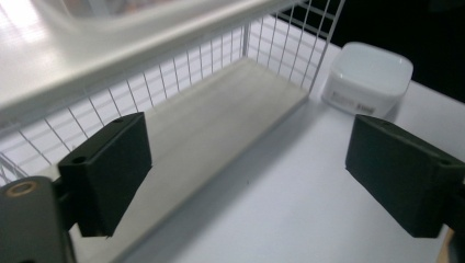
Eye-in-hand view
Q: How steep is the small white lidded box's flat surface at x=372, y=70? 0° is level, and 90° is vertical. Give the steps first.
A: Normal (right, down, forward): [0.02, -0.64, -0.77]
Up: [0.06, -0.64, -0.77]
Result: 2 deg
